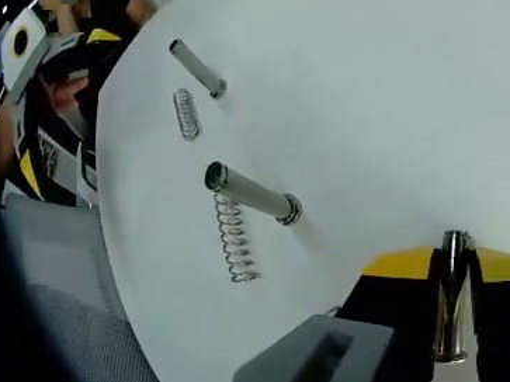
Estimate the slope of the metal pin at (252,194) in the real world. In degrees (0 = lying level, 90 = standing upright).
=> 88°
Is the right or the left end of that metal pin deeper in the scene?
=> Right
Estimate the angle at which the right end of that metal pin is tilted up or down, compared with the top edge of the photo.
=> Down by 24°
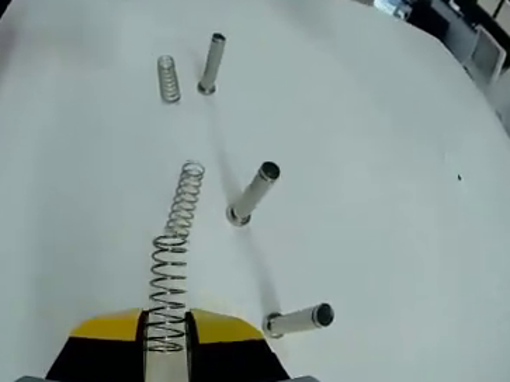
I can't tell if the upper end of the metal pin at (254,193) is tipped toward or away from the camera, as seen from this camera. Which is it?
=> Toward
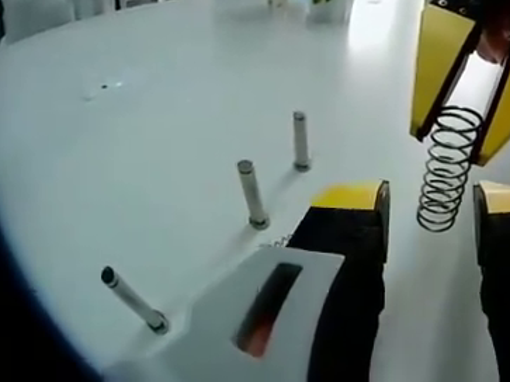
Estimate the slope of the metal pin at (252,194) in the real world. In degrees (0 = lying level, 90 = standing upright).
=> 87°
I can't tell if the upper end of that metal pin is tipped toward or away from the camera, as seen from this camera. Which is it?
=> Toward
